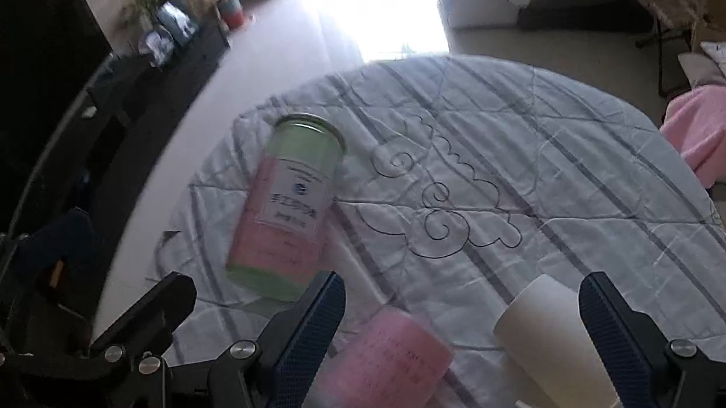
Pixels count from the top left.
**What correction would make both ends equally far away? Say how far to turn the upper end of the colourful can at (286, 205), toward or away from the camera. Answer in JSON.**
{"turn": "toward", "degrees": 26}

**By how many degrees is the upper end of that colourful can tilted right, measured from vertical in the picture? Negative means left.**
15

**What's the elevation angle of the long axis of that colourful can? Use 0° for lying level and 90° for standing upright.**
2 degrees

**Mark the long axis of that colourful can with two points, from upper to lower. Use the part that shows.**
(313, 115) and (266, 296)

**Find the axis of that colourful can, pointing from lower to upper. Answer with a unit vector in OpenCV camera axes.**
x=0.15, y=-0.88, z=0.45

